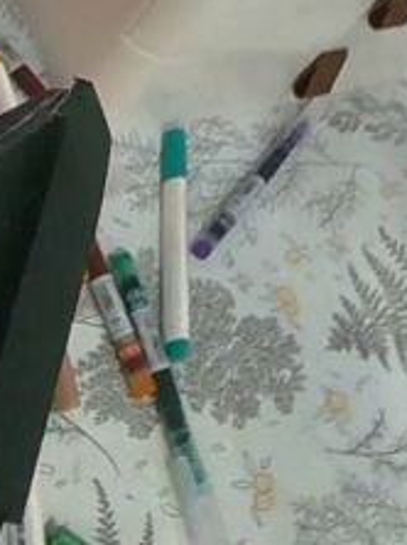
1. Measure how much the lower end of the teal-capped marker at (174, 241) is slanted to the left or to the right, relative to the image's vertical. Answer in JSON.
{"direction": "right", "degrees": 1}
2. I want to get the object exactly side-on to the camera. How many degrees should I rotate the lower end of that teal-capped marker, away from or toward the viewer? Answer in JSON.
{"turn": "away", "degrees": 26}
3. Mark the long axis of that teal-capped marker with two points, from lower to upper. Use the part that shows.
(175, 360) and (173, 128)
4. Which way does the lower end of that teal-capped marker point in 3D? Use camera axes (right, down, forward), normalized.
[0.05, 0.91, -0.41]
